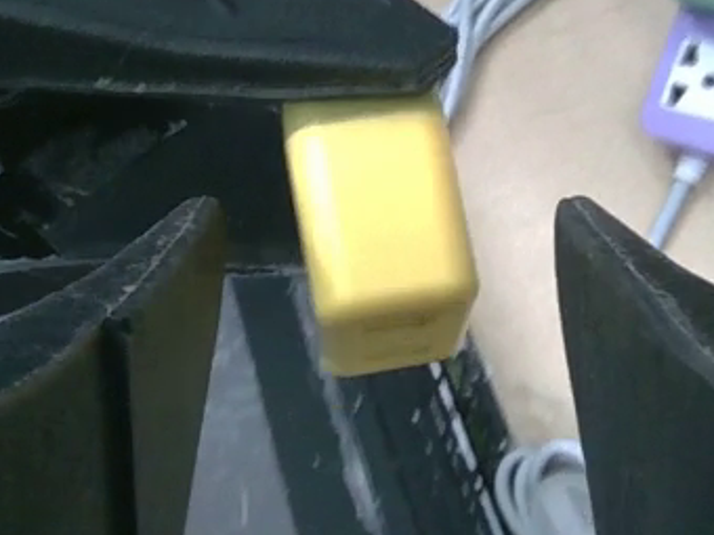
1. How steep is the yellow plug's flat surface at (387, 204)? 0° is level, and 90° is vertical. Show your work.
Normal (right, down, forward): (-0.04, -0.22, -0.98)
Up: (-0.57, -0.16, -0.80)
Result: 33°
